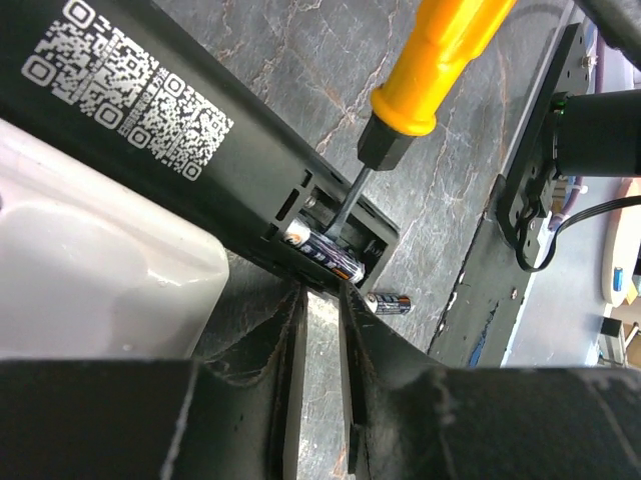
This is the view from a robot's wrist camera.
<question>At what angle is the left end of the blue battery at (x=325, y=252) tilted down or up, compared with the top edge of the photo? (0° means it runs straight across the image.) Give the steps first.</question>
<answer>Ends: left (x=287, y=228); right (x=363, y=277)
Result: Up by 33°</answer>
